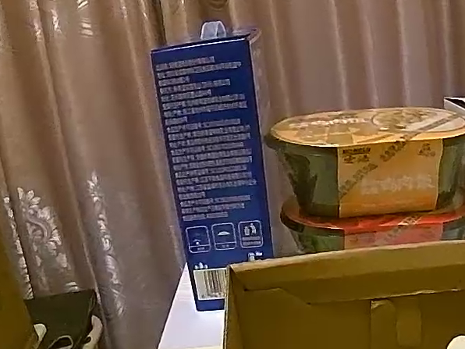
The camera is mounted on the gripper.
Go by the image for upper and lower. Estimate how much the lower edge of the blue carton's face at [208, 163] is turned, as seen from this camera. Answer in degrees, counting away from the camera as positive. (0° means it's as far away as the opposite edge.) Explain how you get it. Normal (right, down, forward): (-0.10, 0.30, -0.95)
Result: 16
